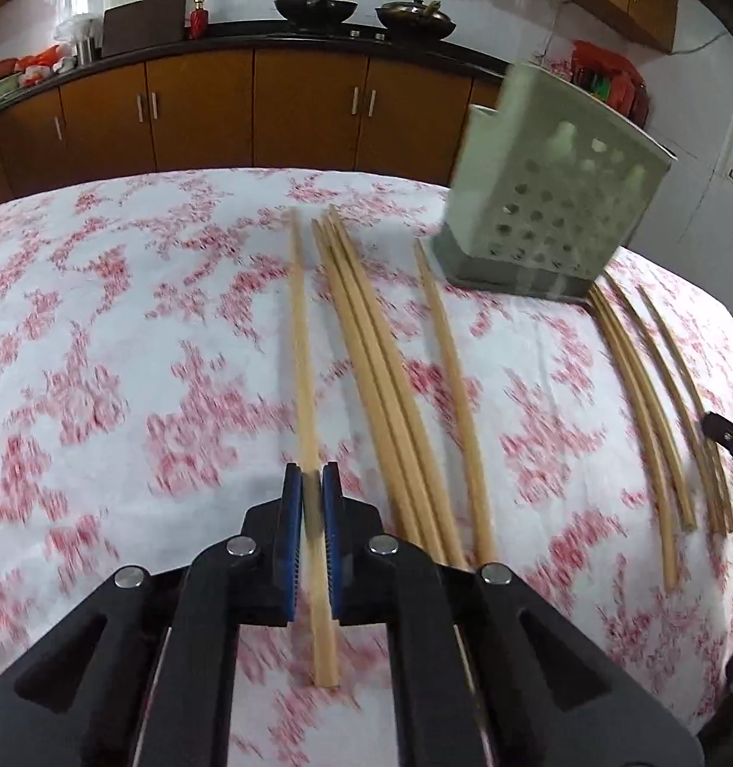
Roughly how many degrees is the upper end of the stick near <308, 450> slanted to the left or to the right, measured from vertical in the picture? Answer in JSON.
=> {"direction": "left", "degrees": 4}
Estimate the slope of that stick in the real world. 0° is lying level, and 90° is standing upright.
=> 1°
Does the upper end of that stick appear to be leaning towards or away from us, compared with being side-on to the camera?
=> away
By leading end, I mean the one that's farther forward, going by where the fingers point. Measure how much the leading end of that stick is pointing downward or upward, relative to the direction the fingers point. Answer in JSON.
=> {"direction": "up", "degrees": 39}
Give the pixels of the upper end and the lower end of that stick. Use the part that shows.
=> <292, 209> and <327, 687>
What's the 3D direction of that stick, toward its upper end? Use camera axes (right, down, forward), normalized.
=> x=-0.15, y=-0.81, z=0.56
